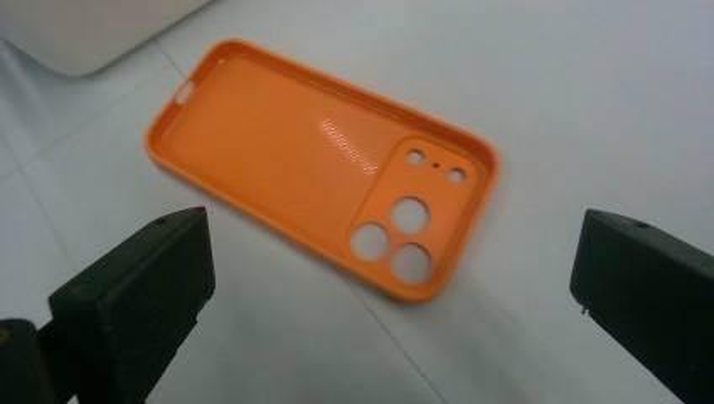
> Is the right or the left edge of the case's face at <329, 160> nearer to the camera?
the right edge
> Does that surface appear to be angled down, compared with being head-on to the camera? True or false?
false
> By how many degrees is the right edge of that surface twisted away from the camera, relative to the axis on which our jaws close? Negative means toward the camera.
-5
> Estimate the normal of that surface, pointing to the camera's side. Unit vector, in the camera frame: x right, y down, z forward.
(-0.08, -0.30, -0.95)
